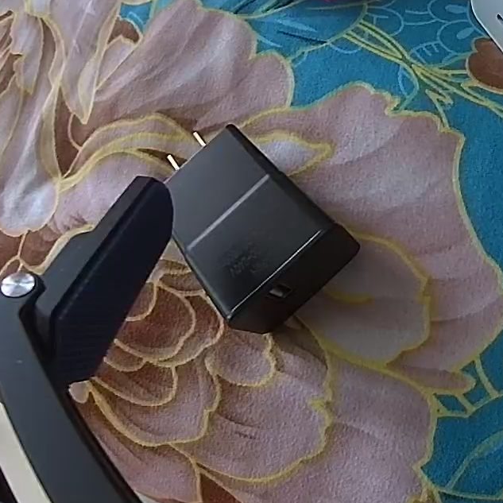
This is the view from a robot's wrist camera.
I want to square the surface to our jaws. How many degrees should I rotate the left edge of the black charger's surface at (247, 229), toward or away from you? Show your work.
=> Normal (right, down, forward): x=-0.42, y=-0.27, z=-0.87
Line between the fingertips: x=0.97, y=0.05, z=-0.22
Result: Turn it 13° toward me.
